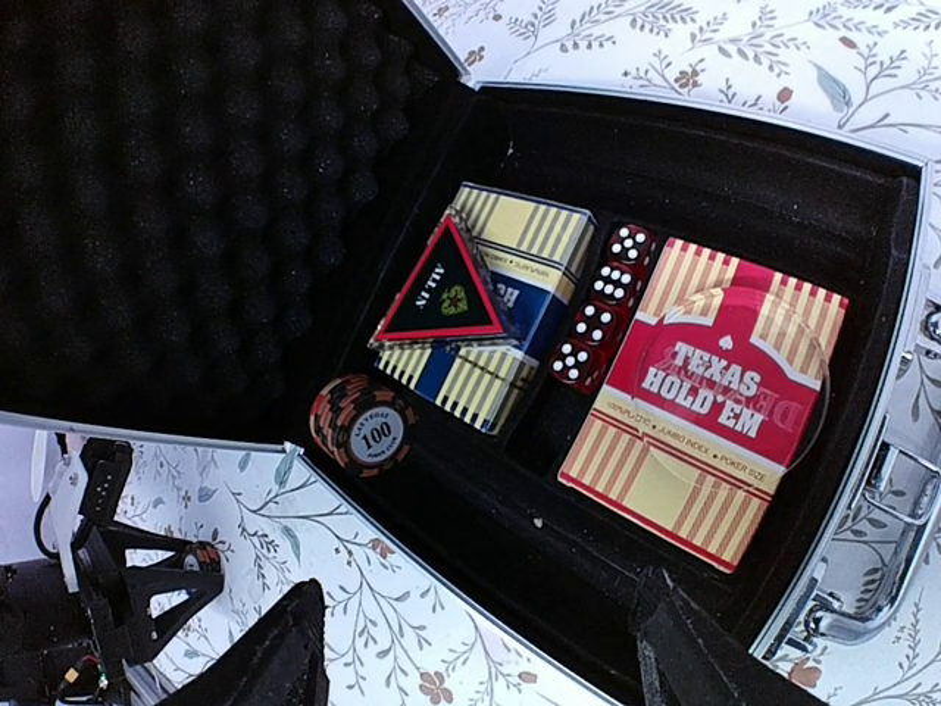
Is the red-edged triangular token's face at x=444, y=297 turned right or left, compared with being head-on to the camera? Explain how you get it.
Normal (right, down, forward): (-0.52, -0.25, -0.82)
Result: Left.
